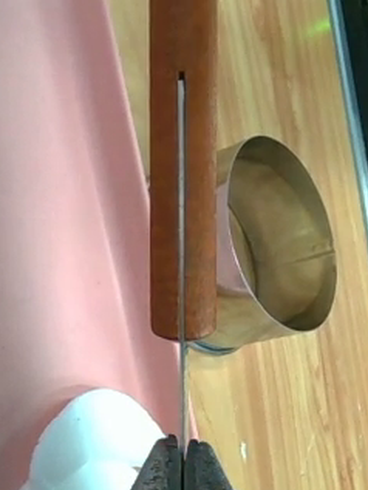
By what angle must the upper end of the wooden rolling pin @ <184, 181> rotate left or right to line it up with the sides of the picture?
Turn it 2 degrees left

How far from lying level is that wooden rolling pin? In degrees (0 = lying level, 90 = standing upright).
14 degrees

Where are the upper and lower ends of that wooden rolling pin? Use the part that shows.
<190, 0> and <179, 340>

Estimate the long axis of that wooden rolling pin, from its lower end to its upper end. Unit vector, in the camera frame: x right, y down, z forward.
x=0.03, y=-1.00, z=0.06

